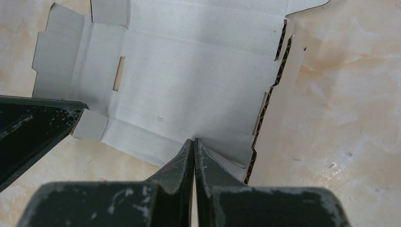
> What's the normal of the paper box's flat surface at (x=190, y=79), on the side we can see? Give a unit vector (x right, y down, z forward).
[-0.34, 0.01, -0.94]
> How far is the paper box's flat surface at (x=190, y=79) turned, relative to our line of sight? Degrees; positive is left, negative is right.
23
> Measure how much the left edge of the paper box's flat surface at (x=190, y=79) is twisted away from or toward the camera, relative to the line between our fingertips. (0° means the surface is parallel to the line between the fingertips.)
20 degrees away from the camera
